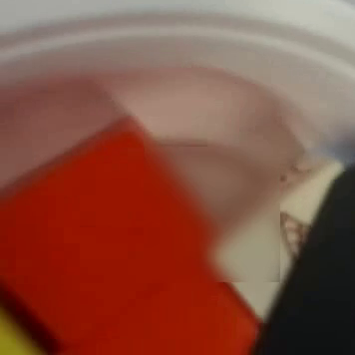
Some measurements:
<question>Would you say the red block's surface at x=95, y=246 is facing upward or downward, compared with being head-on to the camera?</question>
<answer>Down</answer>
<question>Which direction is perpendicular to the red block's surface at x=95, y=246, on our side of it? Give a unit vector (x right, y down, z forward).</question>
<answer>x=0.03, y=0.08, z=-1.00</answer>
